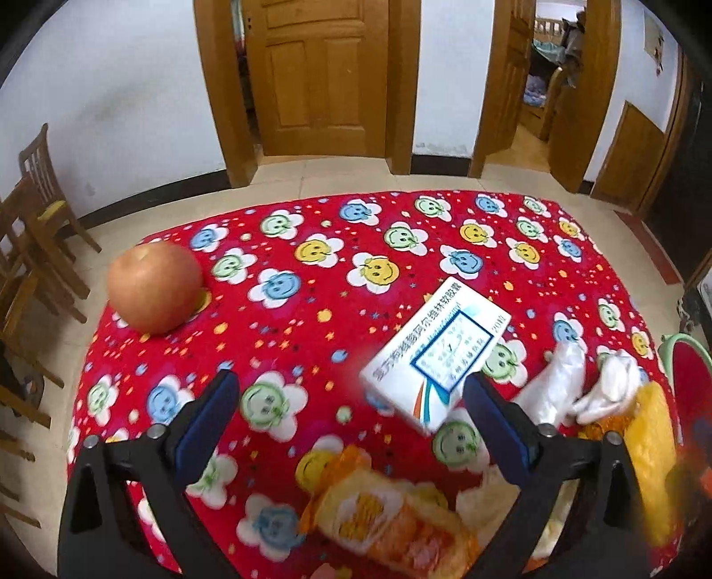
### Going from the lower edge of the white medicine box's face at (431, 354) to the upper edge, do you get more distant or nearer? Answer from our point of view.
more distant

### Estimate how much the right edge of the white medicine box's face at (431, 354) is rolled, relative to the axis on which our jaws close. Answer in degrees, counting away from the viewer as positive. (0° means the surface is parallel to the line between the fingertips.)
-4

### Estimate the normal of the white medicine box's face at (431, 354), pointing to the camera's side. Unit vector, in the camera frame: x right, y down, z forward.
[-0.04, -0.61, -0.79]

